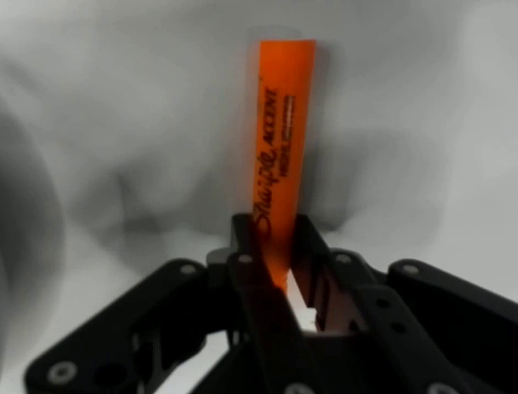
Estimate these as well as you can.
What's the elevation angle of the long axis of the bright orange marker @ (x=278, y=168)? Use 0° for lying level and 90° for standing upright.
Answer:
1°
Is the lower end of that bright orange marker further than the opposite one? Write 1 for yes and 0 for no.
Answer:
1
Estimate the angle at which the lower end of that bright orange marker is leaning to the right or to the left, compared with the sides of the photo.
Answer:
left by 4°
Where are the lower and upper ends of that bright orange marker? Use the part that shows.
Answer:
(x=269, y=289) and (x=288, y=40)
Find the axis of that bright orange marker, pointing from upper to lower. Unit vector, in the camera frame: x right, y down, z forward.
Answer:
[-0.05, 0.92, 0.38]
